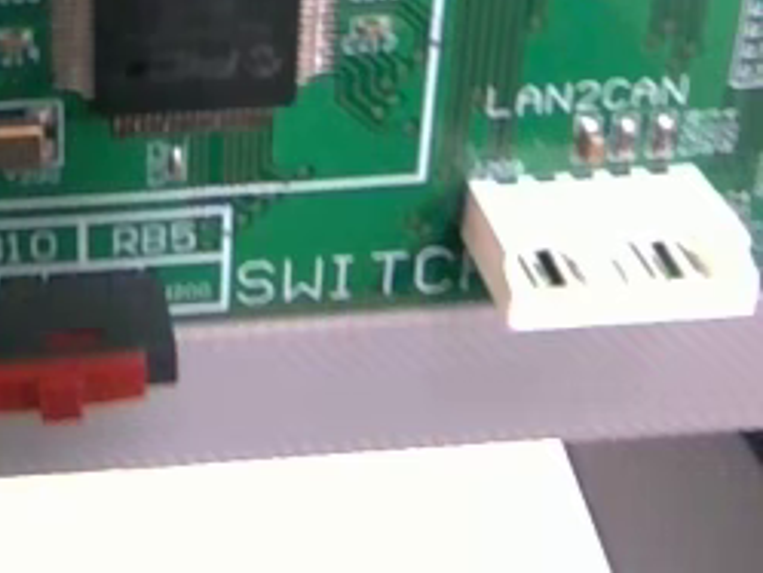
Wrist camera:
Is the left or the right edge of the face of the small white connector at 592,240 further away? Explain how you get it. Normal (right, down, forward): (0.24, -0.24, -0.94)
Result: the right edge
